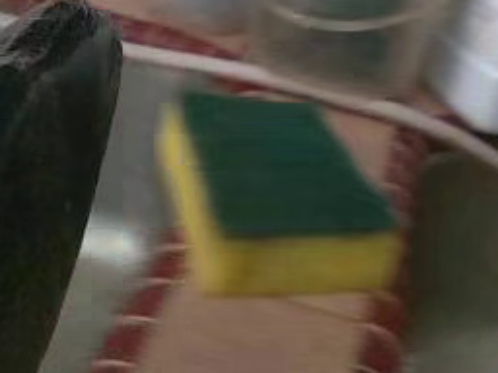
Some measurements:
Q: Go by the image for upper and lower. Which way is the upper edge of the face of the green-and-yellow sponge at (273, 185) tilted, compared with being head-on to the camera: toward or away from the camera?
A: Away from the camera.
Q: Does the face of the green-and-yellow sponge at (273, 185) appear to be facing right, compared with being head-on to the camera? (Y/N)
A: Y
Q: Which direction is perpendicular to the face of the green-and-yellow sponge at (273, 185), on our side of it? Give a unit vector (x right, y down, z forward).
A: (0.15, -0.81, -0.57)
